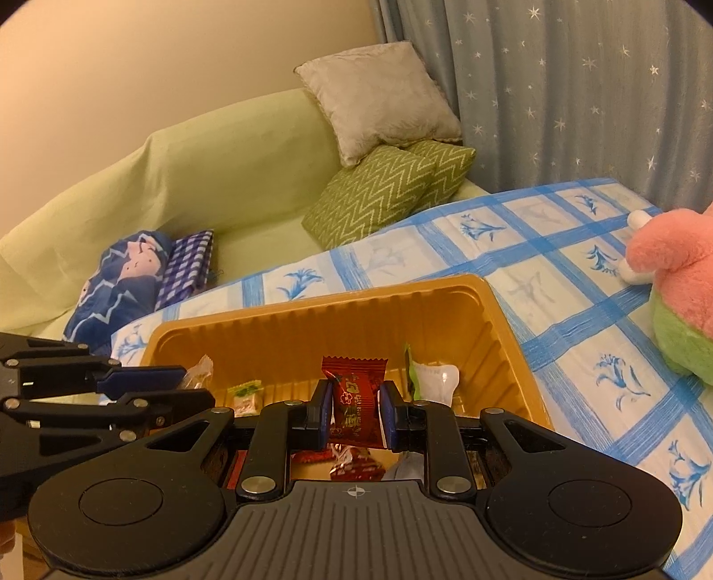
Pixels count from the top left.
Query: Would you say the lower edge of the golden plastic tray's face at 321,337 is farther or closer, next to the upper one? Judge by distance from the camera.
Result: farther
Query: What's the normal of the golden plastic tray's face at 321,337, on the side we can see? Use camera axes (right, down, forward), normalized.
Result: x=0.01, y=0.42, z=-0.91
